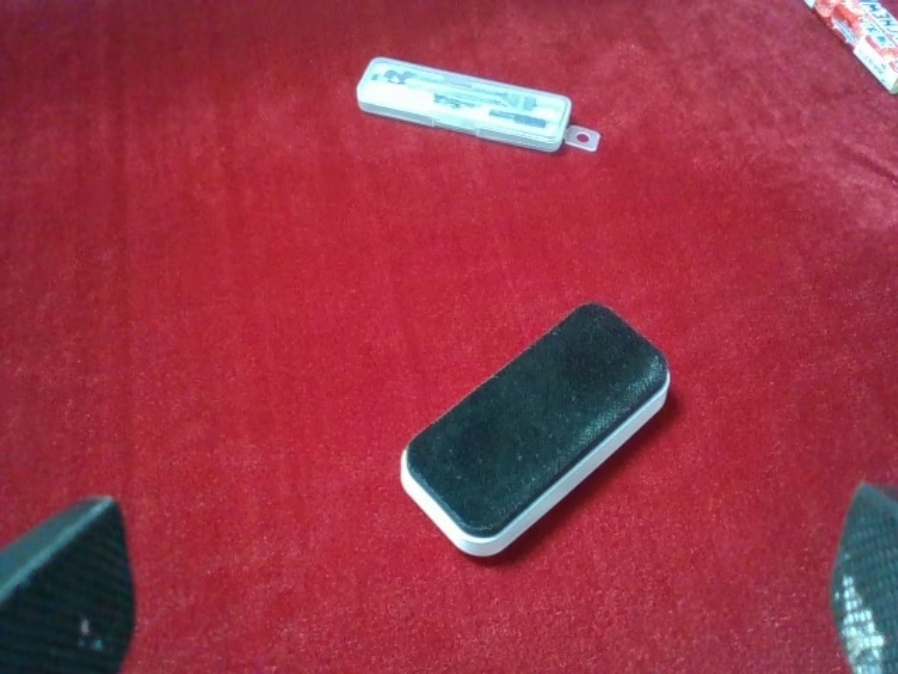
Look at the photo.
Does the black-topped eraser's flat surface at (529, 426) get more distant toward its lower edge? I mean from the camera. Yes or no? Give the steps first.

Normal (right, down, forward): (0.01, -0.54, -0.84)
Result: no

